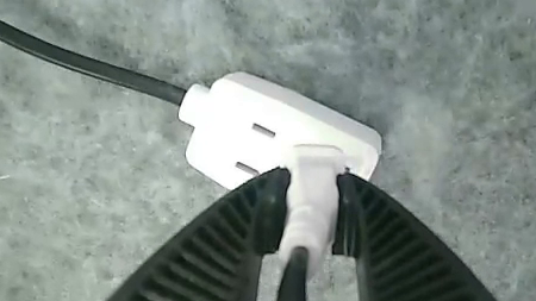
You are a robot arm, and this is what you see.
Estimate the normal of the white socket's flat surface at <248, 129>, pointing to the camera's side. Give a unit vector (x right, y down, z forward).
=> [-0.30, 0.28, -0.91]
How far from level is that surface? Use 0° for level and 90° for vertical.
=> 3 deg.
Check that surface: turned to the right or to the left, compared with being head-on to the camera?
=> Left.
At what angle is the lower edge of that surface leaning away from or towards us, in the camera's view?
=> 15 deg away.
